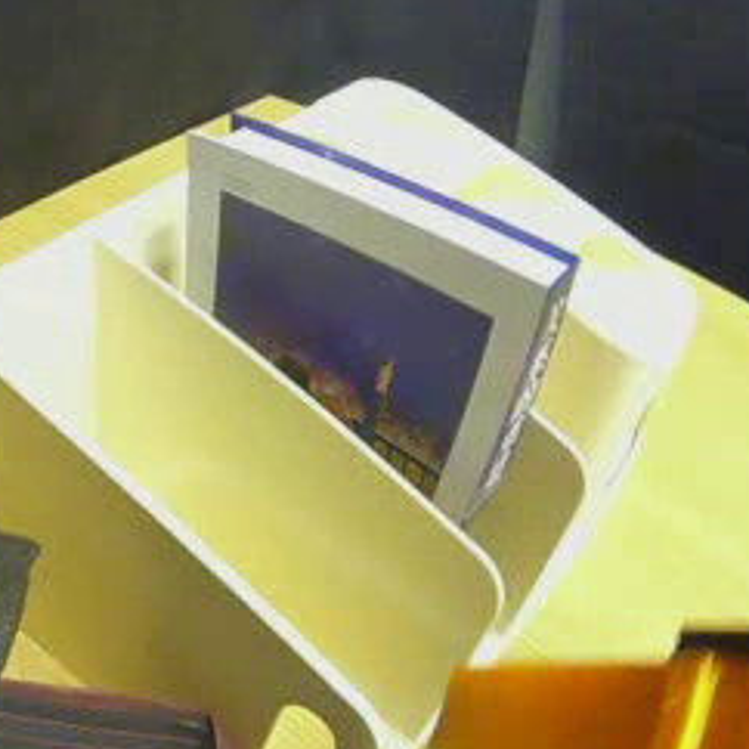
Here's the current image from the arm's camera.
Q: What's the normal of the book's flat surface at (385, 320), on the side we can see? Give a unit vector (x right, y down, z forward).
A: x=-0.55, y=0.44, z=-0.71
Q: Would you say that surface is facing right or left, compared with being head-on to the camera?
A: Left
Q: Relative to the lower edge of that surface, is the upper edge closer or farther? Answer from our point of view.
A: Closer
